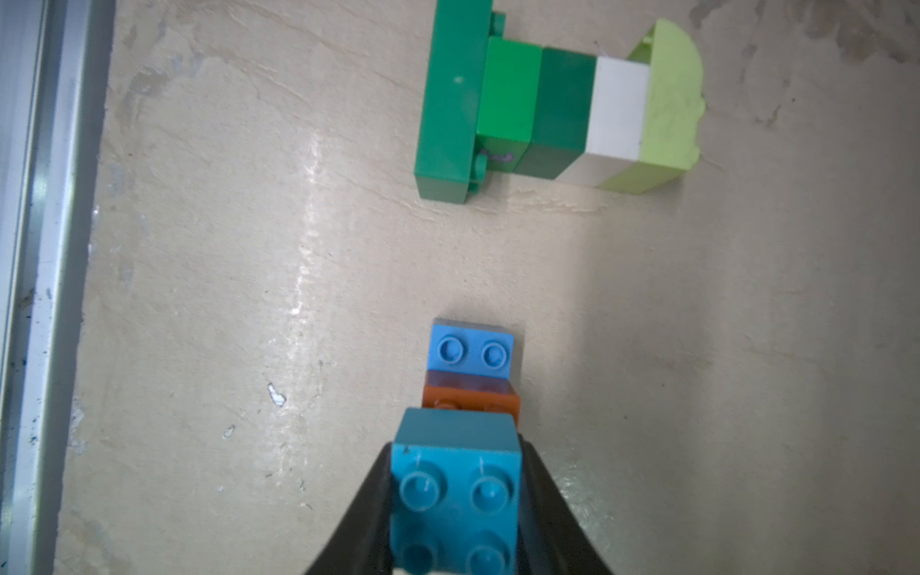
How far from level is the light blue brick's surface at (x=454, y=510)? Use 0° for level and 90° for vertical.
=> 3 degrees
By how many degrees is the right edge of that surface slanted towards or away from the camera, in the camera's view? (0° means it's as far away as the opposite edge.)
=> Away by 2 degrees
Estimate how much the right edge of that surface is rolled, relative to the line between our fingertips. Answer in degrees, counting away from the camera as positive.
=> 2
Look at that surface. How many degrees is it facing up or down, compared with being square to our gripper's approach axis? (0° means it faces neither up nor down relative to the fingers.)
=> Up by 29 degrees
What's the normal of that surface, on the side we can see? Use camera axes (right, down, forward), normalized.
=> x=0.05, y=-0.03, z=-1.00
